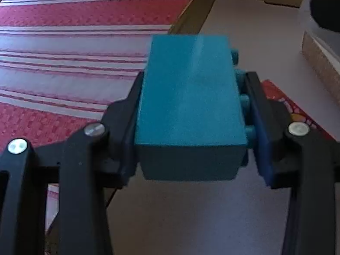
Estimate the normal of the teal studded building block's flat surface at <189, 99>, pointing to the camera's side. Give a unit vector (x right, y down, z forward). (-0.03, -0.48, -0.88)
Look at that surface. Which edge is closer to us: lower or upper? The lower edge
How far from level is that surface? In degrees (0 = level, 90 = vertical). 8 degrees
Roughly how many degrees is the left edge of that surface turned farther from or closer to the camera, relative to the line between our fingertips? Closer to the camera by 2 degrees
